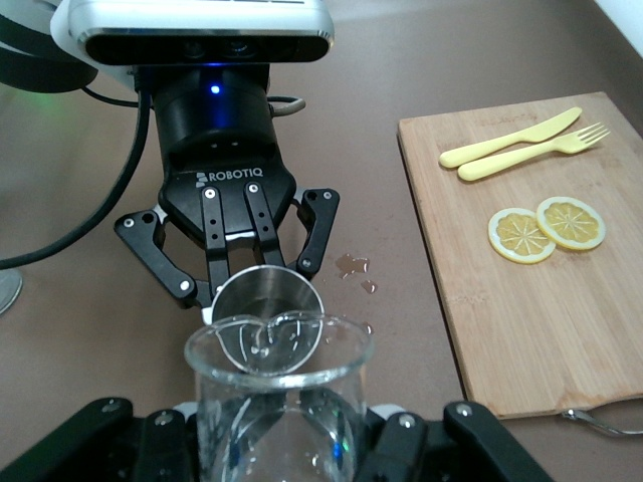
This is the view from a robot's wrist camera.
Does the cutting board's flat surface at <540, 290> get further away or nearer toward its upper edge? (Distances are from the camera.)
Further away

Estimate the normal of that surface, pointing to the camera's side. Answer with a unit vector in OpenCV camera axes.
[-0.13, -0.55, -0.82]

